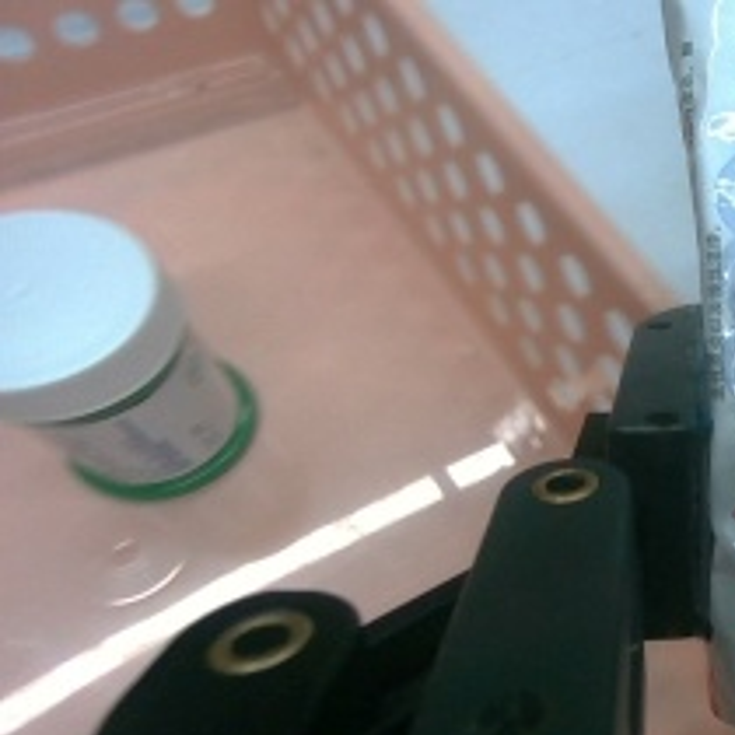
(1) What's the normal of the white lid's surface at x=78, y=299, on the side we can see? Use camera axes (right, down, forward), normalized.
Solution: x=-0.21, y=-0.48, z=-0.85
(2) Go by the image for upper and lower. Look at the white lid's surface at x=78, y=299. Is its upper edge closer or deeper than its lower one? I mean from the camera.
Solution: Deeper.
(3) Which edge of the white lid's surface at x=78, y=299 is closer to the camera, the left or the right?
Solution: The right edge.
